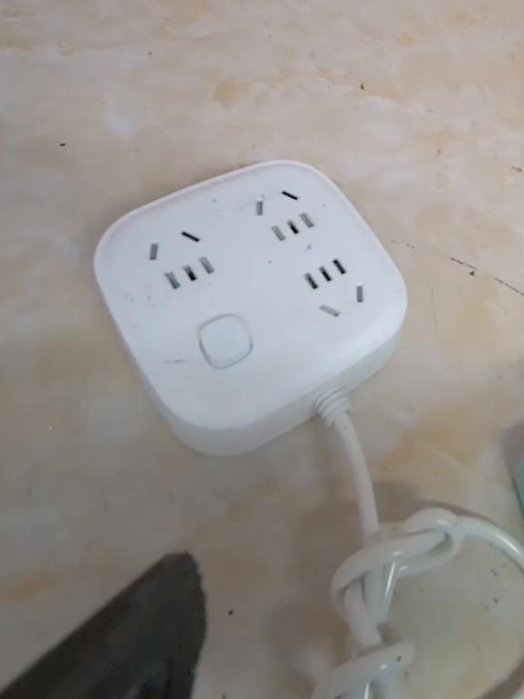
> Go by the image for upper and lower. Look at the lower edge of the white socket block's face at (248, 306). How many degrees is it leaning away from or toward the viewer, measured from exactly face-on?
Toward by 30 deg
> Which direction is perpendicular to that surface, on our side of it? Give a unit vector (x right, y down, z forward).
(-0.03, -0.45, -0.89)
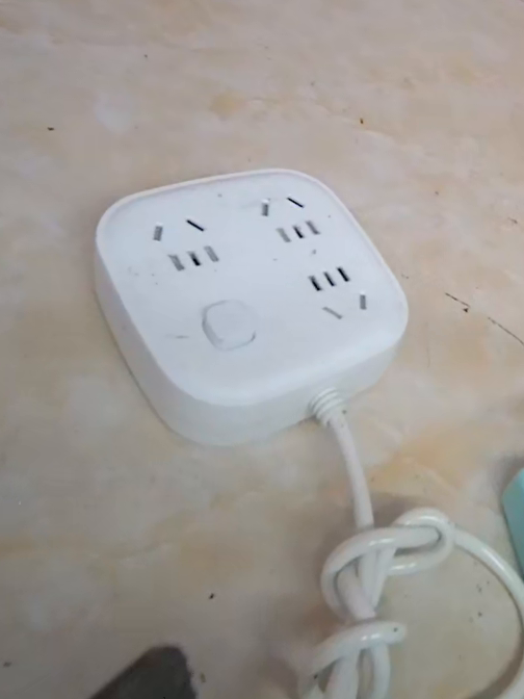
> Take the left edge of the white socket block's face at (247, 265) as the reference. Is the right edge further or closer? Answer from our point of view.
Further
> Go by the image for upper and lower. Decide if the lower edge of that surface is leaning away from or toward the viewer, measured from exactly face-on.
Toward
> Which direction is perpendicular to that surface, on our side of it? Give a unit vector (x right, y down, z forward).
(0.14, -0.57, -0.81)
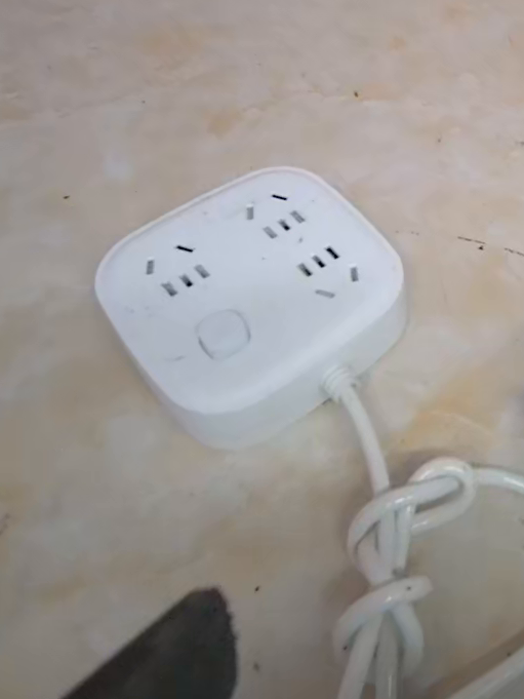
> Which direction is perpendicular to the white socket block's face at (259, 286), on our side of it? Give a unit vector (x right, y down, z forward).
(-0.20, -0.55, -0.81)
